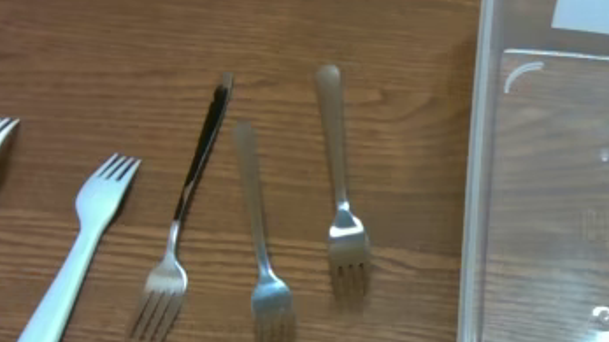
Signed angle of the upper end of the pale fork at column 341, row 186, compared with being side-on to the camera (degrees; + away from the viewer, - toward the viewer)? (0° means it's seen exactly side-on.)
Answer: 35
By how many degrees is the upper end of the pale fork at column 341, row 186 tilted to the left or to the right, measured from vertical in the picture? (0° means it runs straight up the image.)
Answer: To the left by 7 degrees
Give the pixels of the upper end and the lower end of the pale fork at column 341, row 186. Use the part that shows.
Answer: column 327, row 65 and column 354, row 297
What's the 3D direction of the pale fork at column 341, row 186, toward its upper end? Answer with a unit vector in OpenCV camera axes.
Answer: (-0.05, -0.82, 0.57)
